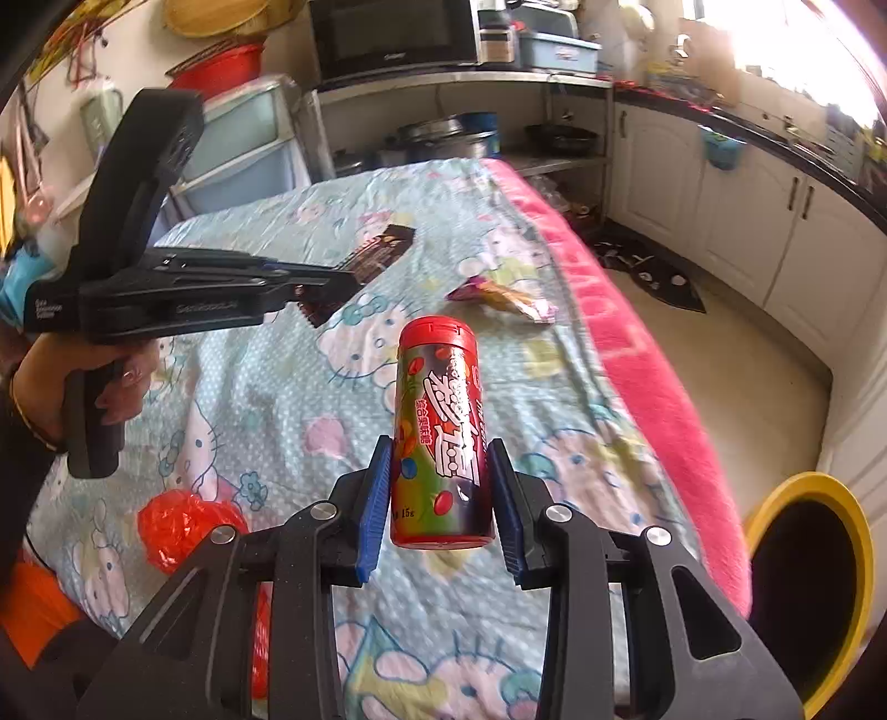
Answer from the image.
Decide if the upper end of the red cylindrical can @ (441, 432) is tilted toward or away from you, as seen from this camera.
away
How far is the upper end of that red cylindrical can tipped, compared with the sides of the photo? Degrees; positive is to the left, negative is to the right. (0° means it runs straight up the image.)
0
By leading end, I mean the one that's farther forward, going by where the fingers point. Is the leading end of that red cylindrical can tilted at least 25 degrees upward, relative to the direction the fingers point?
yes
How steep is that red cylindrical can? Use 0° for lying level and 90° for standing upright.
4 degrees
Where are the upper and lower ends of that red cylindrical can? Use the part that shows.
(440, 315) and (442, 548)
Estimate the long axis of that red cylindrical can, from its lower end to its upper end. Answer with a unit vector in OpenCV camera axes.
x=-0.01, y=-0.79, z=0.62
